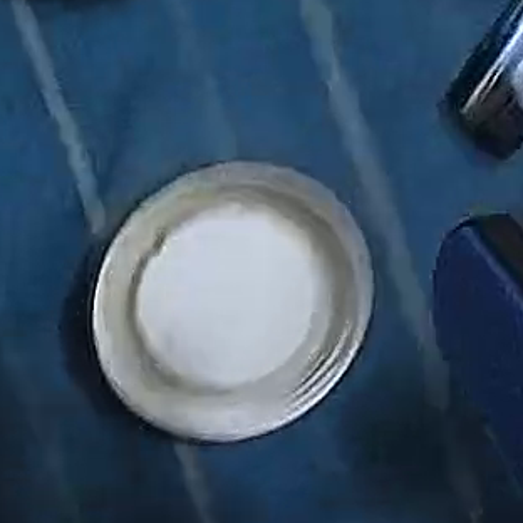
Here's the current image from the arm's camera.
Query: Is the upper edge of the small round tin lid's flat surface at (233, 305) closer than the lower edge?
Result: Yes.
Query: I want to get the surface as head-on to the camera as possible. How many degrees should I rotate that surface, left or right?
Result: Turn it left by 11°.
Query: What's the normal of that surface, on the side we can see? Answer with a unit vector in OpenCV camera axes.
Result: x=0.22, y=0.18, z=-0.96
